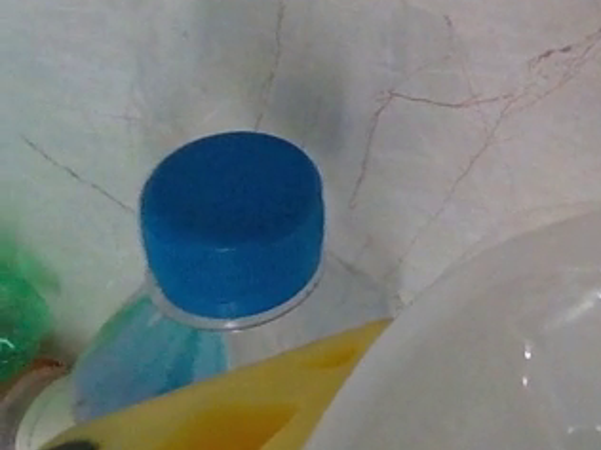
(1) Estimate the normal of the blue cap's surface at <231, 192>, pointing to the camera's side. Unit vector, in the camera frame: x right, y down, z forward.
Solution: x=-0.09, y=-0.44, z=-0.89
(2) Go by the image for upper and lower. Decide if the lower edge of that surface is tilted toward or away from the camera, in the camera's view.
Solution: Toward the camera
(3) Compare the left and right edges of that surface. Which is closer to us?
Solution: The right edge
